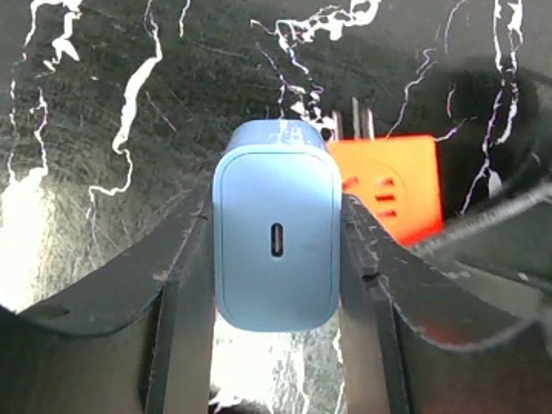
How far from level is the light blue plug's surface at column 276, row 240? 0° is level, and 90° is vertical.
18°
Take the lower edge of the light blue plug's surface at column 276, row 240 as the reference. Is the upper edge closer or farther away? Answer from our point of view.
closer
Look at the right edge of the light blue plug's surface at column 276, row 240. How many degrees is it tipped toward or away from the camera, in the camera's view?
1° away
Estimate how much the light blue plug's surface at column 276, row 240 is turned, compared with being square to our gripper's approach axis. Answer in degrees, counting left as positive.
-3
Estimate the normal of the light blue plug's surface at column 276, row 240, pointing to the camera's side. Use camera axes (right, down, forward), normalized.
[0.02, 0.29, -0.96]
